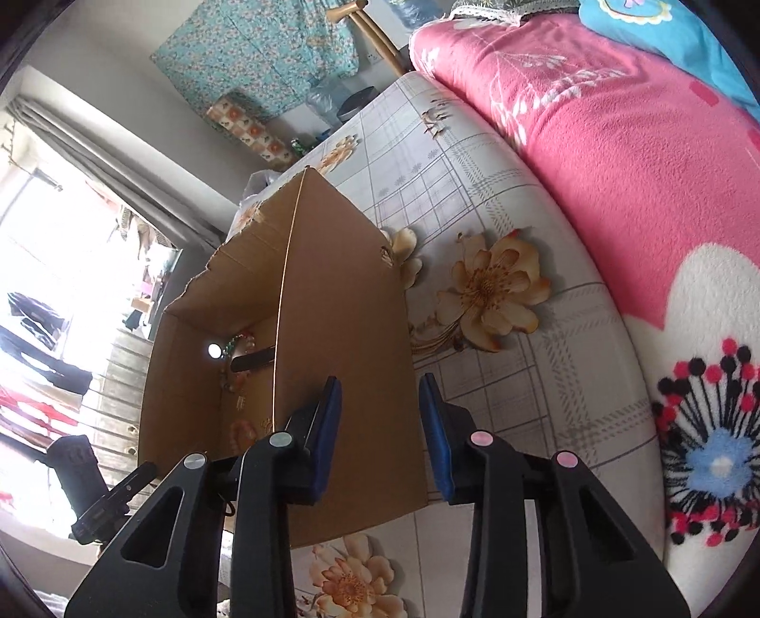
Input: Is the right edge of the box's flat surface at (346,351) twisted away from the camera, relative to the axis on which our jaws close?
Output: Yes.
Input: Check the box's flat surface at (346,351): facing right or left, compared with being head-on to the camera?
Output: Right.
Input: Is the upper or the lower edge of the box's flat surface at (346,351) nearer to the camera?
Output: Lower.
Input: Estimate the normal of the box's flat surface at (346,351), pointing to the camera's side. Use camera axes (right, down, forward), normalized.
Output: [0.80, -0.36, -0.48]
